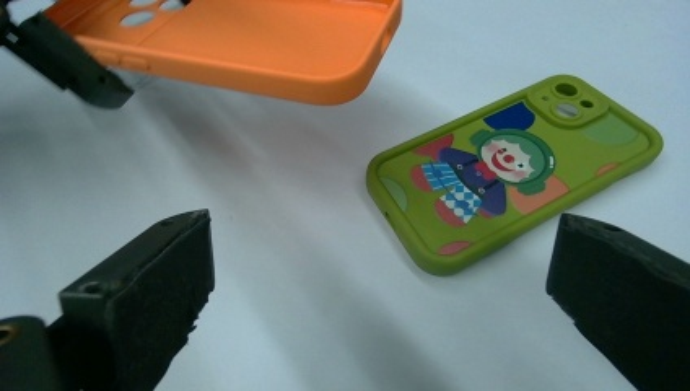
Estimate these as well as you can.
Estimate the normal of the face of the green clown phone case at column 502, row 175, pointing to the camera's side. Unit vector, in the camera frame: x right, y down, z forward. [-0.11, -0.55, -0.83]
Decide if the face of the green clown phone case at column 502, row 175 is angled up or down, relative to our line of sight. up
